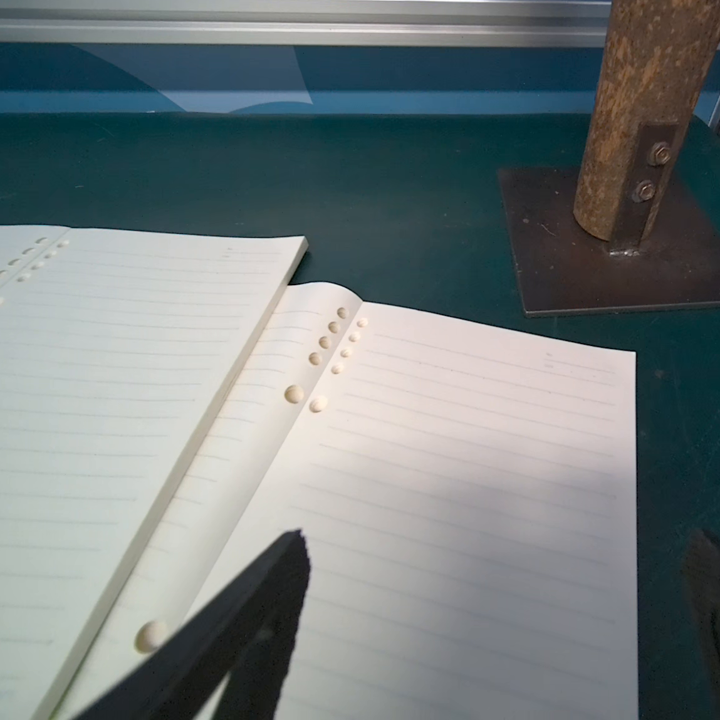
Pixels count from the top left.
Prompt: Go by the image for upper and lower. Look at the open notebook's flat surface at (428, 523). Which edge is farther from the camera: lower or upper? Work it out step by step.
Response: Normal (right, down, forward): [-0.16, -0.63, -0.76]
Result: the upper edge

